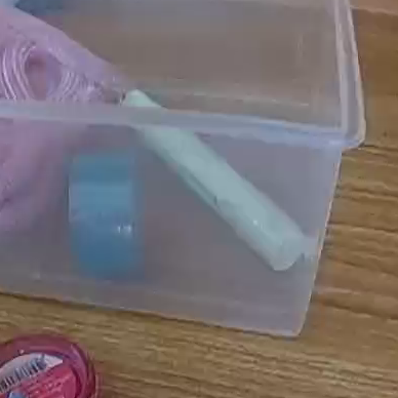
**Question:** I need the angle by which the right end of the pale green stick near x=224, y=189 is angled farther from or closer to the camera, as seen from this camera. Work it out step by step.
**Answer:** Ends: right x=300, y=261; left x=146, y=120
Axis, left to right (right, down, forward): x=0.69, y=0.61, z=0.38
Result: 24° farther from the camera

